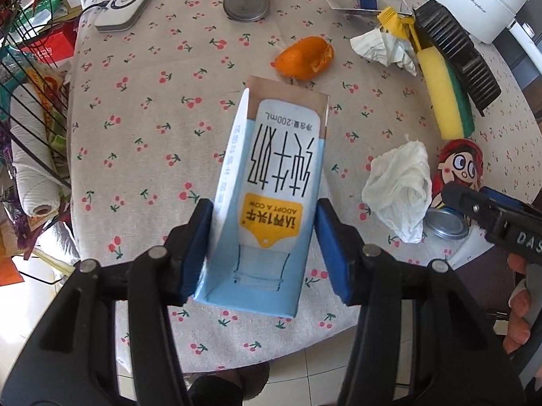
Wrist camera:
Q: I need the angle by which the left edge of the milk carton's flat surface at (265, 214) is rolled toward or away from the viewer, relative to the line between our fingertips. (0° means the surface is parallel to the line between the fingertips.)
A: 6 deg toward the viewer
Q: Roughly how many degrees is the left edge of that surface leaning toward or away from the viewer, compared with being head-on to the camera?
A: 8 deg toward the viewer
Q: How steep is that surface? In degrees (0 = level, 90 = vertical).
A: 2 deg
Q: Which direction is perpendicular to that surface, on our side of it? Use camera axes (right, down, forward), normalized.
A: (0.16, -0.16, -0.97)
